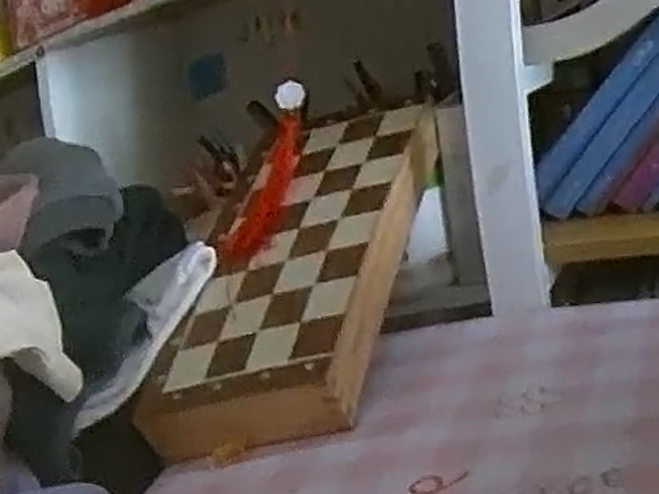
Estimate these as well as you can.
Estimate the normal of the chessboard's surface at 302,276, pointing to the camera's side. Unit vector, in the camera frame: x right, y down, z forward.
(-0.37, -0.74, -0.56)

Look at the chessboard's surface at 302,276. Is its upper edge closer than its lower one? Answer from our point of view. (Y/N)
N

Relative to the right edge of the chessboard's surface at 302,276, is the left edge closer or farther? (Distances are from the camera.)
Farther

